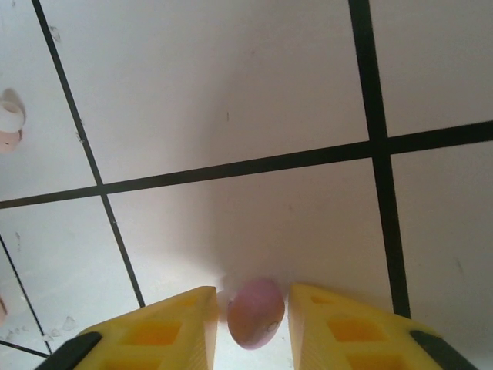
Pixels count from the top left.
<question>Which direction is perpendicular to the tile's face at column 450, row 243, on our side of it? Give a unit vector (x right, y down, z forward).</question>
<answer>[-0.44, 0.29, -0.85]</answer>
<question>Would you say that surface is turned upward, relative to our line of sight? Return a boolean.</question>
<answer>false</answer>
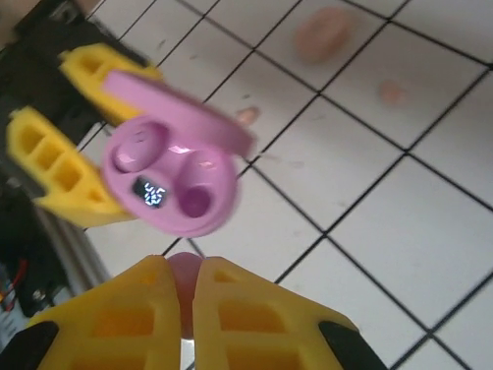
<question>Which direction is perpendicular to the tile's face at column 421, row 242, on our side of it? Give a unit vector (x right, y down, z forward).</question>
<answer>[-0.33, -0.27, -0.90]</answer>
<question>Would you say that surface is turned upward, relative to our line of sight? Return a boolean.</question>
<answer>true</answer>
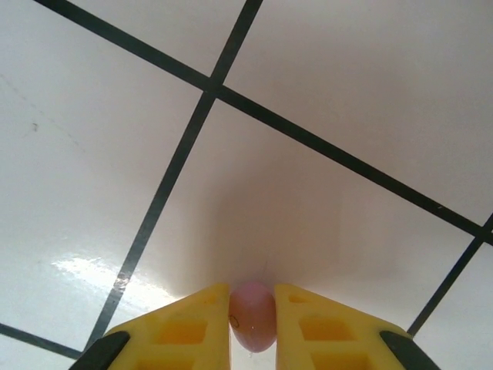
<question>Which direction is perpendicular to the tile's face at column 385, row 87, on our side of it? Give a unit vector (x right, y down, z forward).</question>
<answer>[0.06, 0.24, -0.97]</answer>
